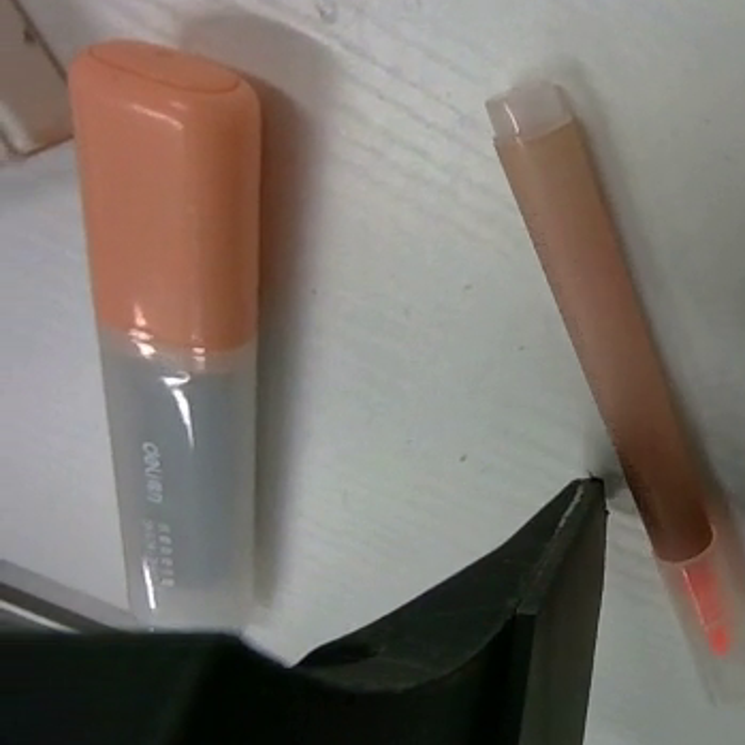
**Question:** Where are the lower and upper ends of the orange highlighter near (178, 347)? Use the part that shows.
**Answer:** (196, 638) and (162, 44)

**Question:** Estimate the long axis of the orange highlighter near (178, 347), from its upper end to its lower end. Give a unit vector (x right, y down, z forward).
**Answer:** x=-0.08, y=0.79, z=0.60

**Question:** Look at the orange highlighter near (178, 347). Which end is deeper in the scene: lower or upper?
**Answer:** Lower.

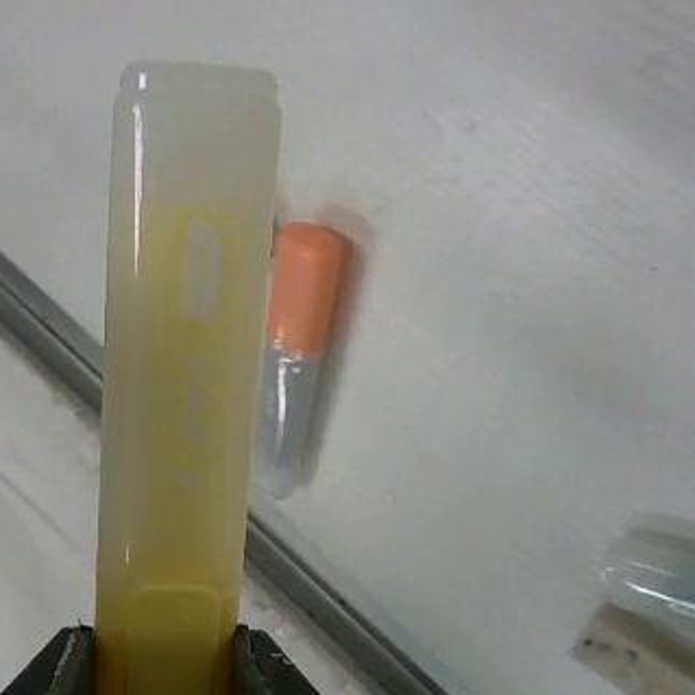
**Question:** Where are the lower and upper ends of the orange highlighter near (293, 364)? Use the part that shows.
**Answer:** (274, 497) and (312, 224)

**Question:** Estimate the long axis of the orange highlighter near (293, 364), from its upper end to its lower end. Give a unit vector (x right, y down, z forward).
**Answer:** x=-0.14, y=0.81, z=0.57

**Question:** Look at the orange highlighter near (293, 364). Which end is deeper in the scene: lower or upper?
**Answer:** Lower.

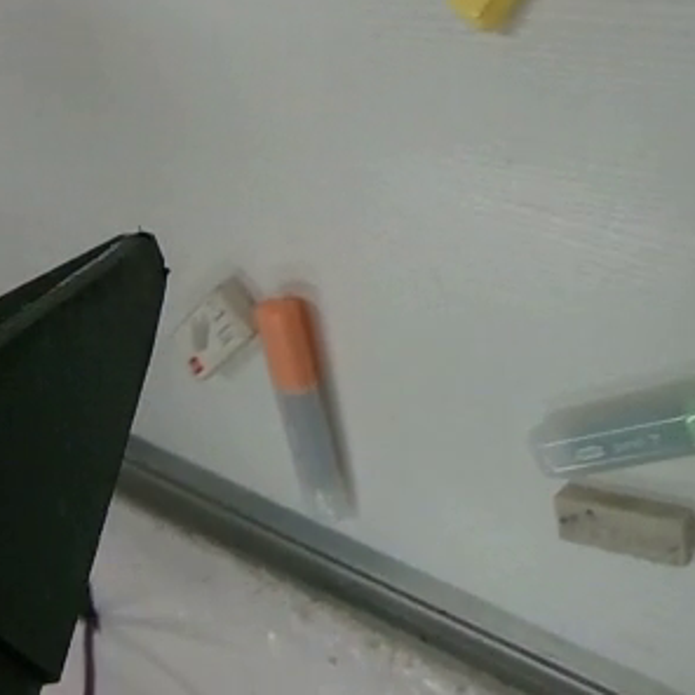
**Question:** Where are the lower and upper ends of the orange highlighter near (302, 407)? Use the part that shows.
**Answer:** (331, 522) and (275, 298)

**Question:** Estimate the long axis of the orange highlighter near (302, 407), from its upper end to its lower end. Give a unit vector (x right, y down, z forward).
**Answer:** x=0.21, y=0.88, z=0.43

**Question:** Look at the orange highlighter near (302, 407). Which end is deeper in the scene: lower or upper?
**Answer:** Lower.

